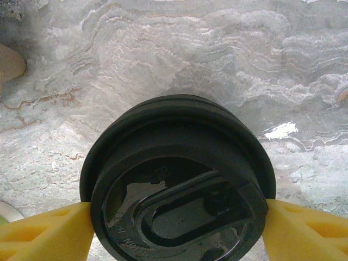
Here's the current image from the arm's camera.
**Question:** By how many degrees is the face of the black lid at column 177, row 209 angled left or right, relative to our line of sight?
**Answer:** left by 4 degrees

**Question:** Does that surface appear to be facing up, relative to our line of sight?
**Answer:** no

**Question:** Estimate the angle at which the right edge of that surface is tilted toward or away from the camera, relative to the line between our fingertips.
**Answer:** toward the camera by 3 degrees

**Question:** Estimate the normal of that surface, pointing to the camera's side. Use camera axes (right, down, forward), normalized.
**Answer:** (-0.06, 0.40, -0.91)

